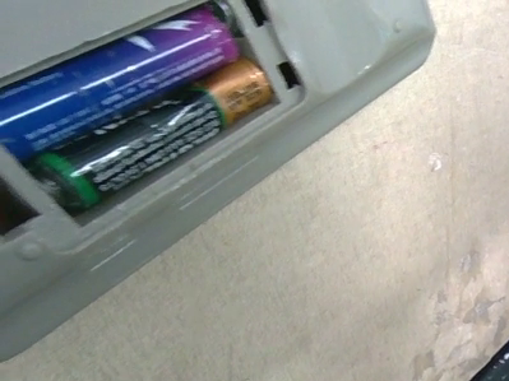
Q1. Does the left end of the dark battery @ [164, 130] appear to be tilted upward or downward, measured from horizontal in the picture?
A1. downward

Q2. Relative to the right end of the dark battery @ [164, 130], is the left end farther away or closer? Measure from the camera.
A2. closer

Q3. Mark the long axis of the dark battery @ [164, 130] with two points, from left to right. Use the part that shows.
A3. [49, 192] and [265, 75]

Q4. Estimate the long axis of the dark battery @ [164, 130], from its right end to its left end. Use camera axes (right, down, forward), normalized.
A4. (-0.70, 0.56, -0.44)

